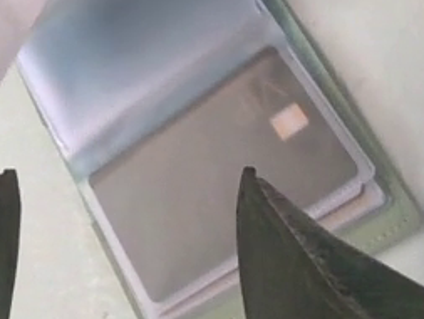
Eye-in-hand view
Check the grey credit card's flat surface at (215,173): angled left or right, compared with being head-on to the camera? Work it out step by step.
Normal (right, down, forward): (-0.32, -0.06, -0.95)
Result: Left.
